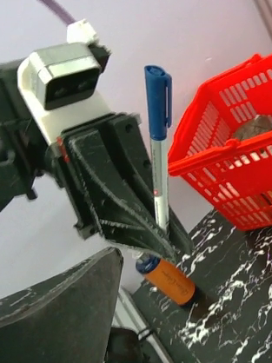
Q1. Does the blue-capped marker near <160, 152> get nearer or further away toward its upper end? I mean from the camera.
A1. nearer

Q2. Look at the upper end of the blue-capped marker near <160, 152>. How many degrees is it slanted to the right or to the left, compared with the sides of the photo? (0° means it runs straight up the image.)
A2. 2° to the left

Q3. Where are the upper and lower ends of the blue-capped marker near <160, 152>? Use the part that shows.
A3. <157, 65> and <162, 232>

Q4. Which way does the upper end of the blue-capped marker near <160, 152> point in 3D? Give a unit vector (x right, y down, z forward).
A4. (-0.07, -0.76, -0.65)

